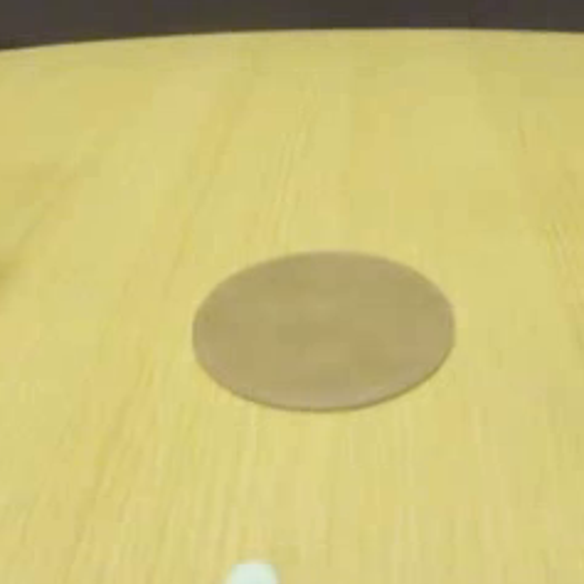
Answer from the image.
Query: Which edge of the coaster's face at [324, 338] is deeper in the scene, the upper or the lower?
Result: upper
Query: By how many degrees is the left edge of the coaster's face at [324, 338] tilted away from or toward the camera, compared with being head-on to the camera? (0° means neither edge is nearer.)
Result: away by 1 degree
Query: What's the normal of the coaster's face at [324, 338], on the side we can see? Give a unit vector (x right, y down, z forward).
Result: x=-0.04, y=-0.82, z=-0.57
